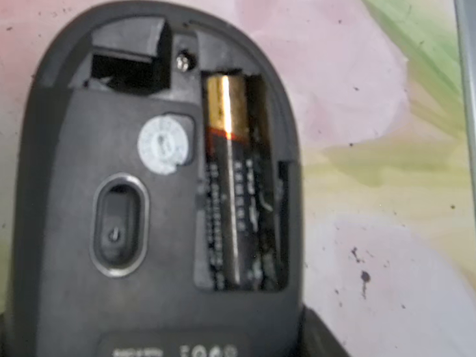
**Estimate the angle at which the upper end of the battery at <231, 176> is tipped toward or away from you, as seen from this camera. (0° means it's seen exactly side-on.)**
5° away from me

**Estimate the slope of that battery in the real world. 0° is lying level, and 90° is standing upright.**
4°

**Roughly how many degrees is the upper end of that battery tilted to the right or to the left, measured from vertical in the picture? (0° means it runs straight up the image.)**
3° to the left

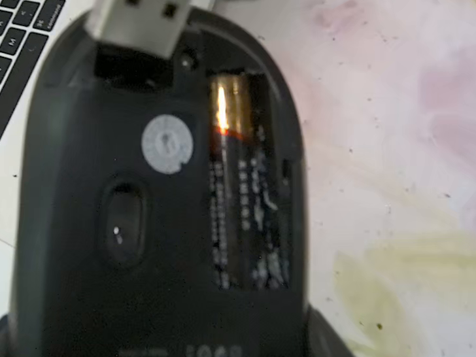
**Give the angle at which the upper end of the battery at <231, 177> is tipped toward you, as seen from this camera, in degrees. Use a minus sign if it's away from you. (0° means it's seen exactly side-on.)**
-12

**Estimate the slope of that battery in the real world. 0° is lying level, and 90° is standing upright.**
3°

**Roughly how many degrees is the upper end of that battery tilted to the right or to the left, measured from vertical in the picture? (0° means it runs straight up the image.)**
0°

